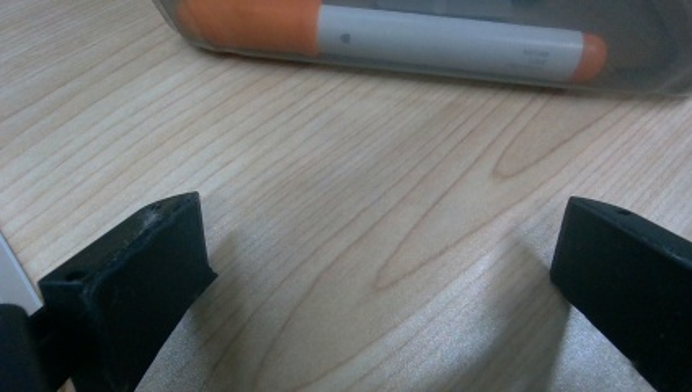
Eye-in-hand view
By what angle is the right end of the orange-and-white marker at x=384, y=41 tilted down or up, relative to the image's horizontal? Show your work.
Ends: right x=606, y=58; left x=177, y=27
Result: Down by 4 degrees.
